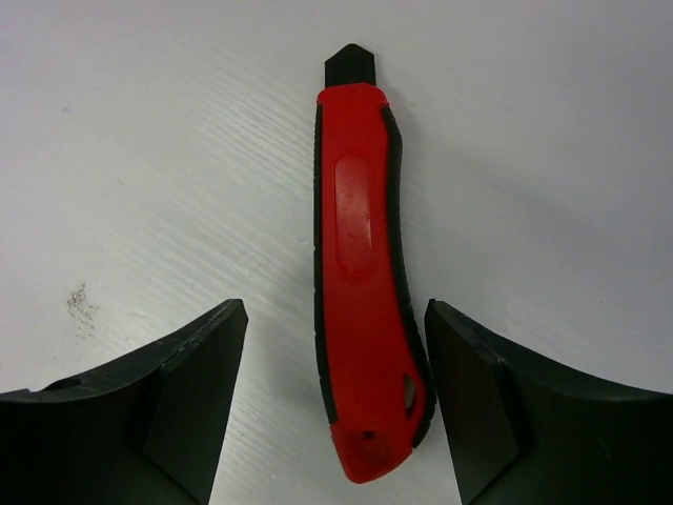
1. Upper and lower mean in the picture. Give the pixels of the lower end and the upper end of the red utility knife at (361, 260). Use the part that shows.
(375, 481) and (347, 45)
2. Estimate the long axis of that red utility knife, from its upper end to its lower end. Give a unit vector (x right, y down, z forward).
x=0.06, y=0.99, z=-0.11
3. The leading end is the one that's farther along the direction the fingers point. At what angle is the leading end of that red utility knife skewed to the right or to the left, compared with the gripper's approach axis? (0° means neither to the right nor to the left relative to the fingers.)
To the left by 3°
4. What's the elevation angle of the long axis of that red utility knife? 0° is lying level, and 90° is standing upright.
3°
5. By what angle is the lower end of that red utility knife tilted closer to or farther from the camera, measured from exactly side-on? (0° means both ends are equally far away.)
Closer to the camera by 7°
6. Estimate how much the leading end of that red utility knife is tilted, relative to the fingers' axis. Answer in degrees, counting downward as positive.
-34
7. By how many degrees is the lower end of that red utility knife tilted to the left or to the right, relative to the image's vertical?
To the right by 4°
